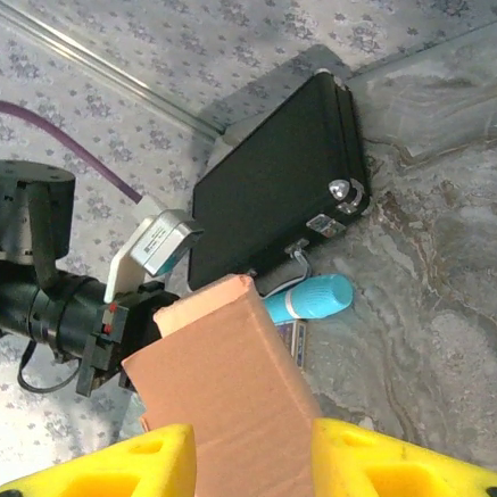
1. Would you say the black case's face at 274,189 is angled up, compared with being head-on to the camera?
Yes.
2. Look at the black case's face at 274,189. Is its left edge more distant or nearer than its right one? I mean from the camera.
More distant.
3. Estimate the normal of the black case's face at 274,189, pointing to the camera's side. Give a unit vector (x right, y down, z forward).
(-0.77, -0.34, -0.54)
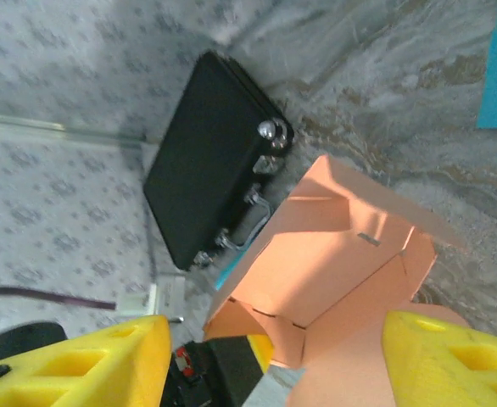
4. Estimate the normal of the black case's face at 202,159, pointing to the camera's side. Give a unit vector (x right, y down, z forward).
(-0.75, 0.00, -0.66)
